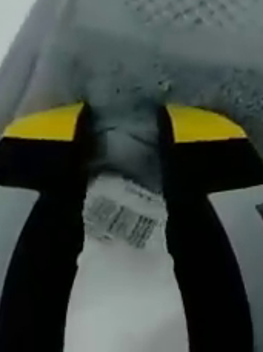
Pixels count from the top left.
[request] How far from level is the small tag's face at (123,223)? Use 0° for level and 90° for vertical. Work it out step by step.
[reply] Normal (right, down, forward): [-0.31, 0.05, -0.95]
Up: [-0.13, 0.01, -0.99]
Result: 11 degrees
